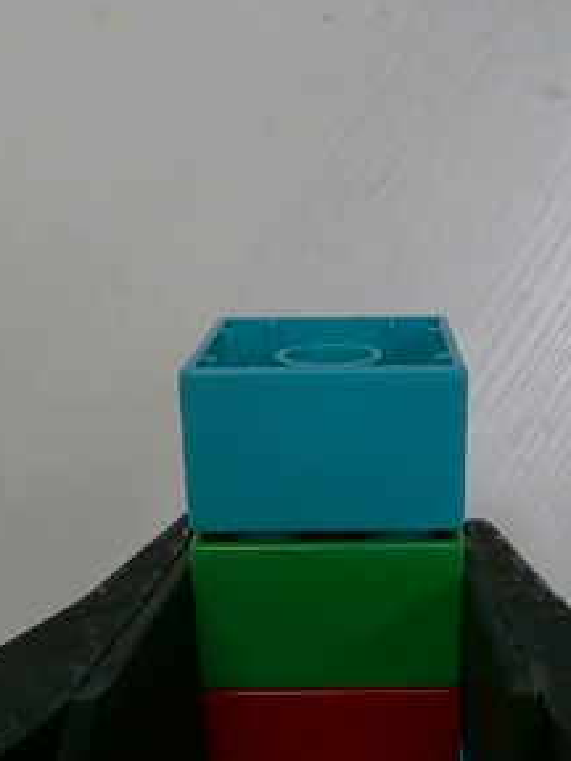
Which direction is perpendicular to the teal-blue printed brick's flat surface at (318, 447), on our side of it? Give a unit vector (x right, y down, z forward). x=-0.08, y=0.20, z=-0.98
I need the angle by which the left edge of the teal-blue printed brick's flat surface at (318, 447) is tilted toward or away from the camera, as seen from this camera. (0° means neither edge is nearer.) 3° away
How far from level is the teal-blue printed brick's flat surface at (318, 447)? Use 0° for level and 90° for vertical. 24°
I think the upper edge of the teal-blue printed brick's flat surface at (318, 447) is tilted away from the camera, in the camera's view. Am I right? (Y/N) N
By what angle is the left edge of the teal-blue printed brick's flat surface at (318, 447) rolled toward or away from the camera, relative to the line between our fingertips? 0°
